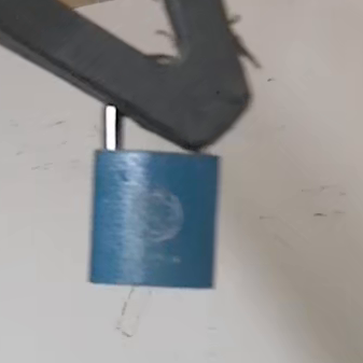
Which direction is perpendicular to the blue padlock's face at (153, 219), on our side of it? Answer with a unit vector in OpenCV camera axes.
(0.06, -0.05, -1.00)

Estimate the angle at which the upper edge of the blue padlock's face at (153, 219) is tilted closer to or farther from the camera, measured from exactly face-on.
0 degrees

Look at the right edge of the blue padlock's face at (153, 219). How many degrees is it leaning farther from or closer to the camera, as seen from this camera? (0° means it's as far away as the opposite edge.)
Farther by 1 degree

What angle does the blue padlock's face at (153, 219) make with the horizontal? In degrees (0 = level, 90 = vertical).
46 degrees

